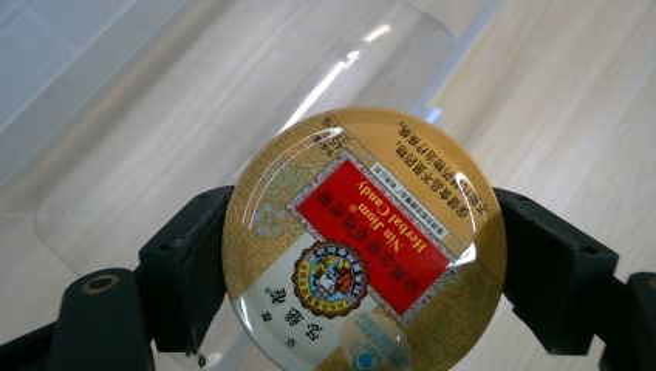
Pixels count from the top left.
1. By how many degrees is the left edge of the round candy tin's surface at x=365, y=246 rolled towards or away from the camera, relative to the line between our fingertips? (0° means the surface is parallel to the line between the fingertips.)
1° towards.
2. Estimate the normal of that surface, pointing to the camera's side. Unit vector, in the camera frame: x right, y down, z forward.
[0.01, -0.08, -1.00]
